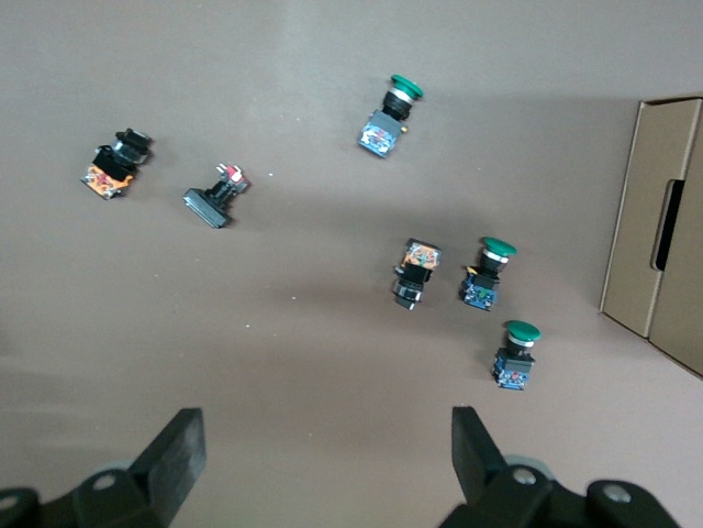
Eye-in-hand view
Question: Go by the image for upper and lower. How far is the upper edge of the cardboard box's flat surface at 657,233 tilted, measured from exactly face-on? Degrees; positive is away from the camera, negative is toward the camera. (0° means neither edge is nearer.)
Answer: 5

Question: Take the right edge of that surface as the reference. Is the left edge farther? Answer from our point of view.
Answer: Yes.

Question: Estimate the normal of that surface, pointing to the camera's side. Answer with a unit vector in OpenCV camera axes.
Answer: x=-1.00, y=-0.03, z=-0.01

